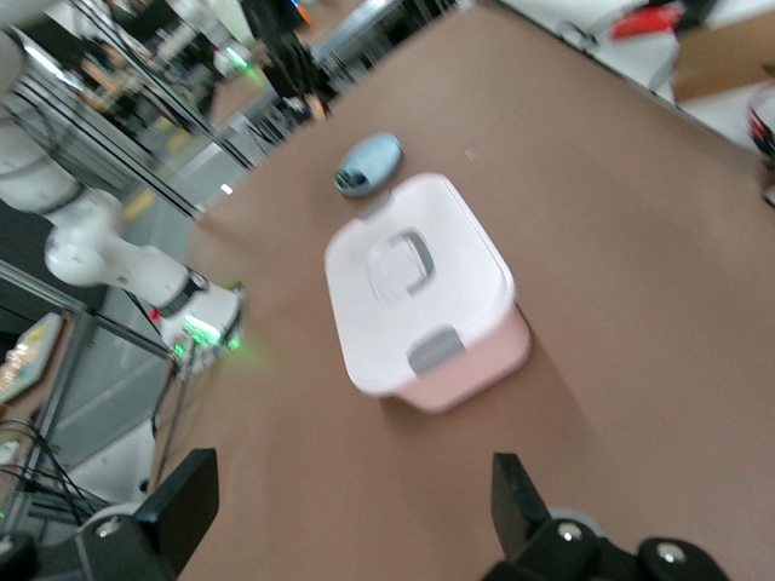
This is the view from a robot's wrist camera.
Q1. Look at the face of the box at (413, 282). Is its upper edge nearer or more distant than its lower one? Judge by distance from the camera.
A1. more distant

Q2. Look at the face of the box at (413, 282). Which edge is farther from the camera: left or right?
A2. left

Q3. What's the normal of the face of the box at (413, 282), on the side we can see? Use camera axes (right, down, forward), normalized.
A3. [-0.54, -0.53, -0.66]

